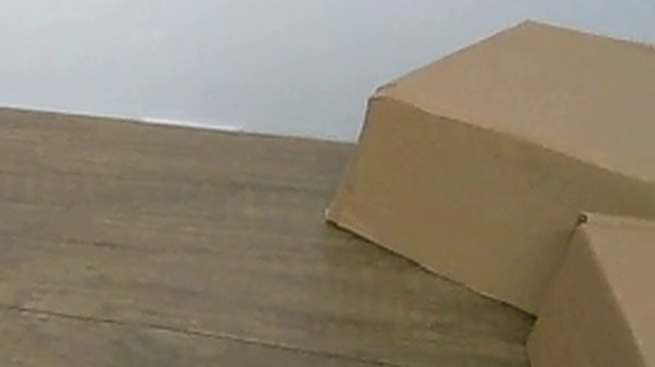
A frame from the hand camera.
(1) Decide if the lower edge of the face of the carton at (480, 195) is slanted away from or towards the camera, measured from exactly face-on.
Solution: Away.
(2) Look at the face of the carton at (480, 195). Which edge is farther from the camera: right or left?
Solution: Left.
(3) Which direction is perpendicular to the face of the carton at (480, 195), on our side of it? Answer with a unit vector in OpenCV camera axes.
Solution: (-0.54, 0.34, -0.77)
